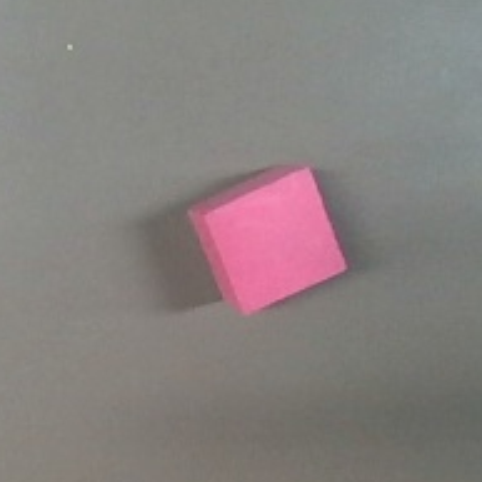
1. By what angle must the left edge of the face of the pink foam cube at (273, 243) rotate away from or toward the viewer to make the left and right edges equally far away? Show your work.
Normal (right, down, forward): [0.16, 0.07, -0.98]
Result: Turn it away from the viewer by 11°.
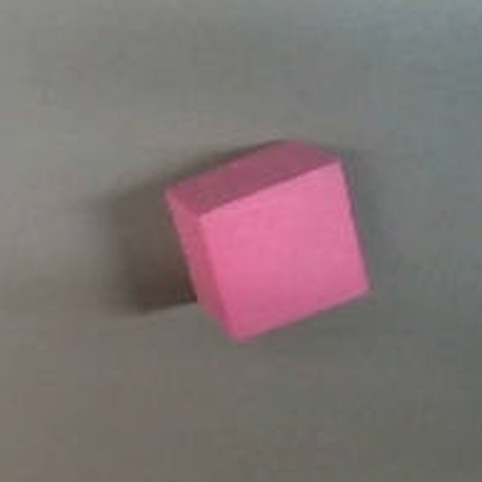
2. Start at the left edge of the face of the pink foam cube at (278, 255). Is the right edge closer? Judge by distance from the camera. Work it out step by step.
Normal (right, down, forward): [0.27, 0.22, -0.94]
Result: No.
